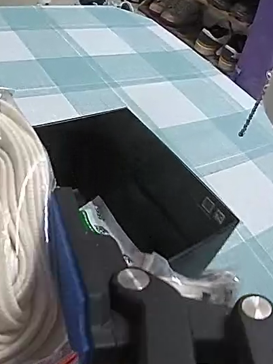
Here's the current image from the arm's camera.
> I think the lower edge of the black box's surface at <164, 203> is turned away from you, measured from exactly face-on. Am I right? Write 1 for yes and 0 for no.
1
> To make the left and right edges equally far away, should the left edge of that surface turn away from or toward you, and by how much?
turn it toward me by 40 degrees
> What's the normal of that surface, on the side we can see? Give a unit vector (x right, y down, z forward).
x=-0.69, y=0.14, z=-0.71
